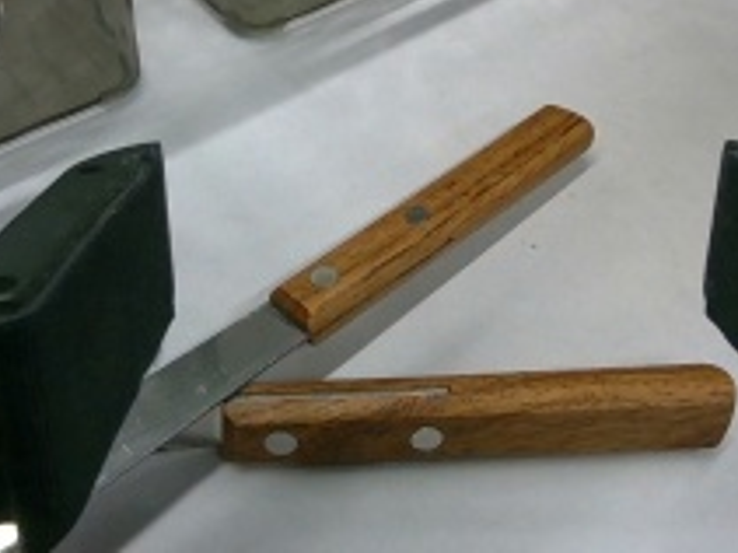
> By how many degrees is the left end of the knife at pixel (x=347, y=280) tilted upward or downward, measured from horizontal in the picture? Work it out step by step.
Ends: left (x=84, y=459); right (x=584, y=117)
Result: Downward by 34°
